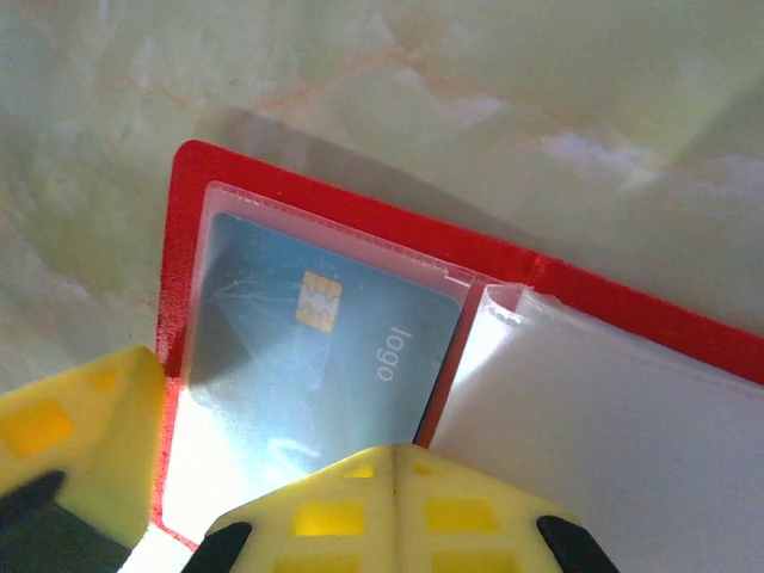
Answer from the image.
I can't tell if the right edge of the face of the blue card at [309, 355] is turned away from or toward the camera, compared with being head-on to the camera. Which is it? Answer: toward
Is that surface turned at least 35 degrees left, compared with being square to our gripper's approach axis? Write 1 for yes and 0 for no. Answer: 0
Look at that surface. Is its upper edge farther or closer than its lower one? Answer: closer
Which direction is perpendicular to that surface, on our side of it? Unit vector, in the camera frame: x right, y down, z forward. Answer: [-0.40, 0.22, -0.89]
